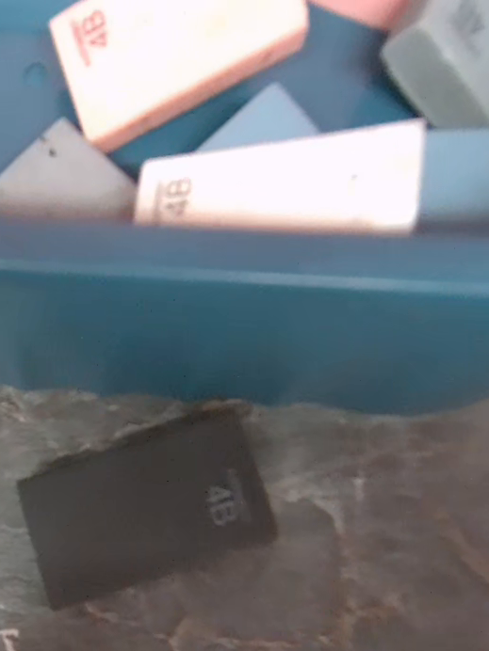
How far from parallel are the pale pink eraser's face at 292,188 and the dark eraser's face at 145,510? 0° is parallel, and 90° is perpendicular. 17°.
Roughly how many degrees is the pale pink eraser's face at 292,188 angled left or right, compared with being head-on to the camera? 4° left.
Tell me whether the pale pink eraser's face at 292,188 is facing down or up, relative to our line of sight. Up.
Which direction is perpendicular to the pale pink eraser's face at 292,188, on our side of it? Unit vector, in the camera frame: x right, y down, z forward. [-0.09, -0.44, -0.90]
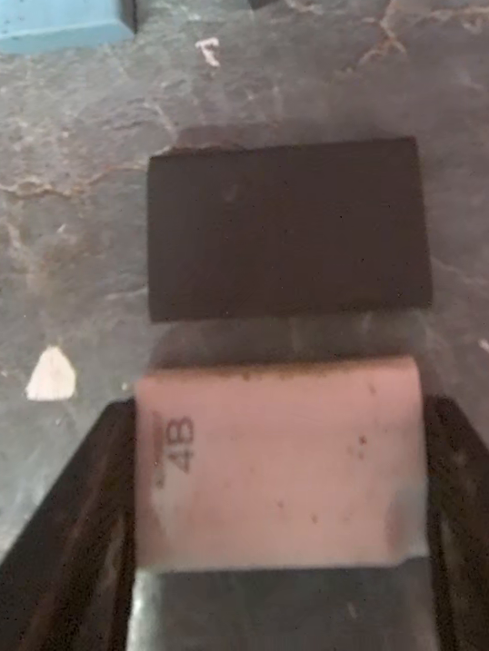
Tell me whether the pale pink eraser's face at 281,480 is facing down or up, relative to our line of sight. Down.
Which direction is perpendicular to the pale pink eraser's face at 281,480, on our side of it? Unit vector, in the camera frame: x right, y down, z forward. [-0.11, 0.16, -0.98]
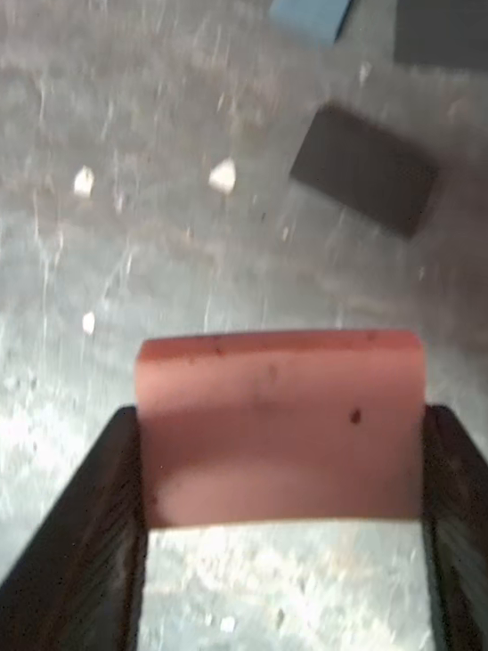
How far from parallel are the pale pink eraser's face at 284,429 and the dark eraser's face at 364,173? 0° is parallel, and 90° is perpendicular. 11°.
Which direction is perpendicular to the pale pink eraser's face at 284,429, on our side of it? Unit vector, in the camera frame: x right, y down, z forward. [-0.05, 0.33, -0.94]
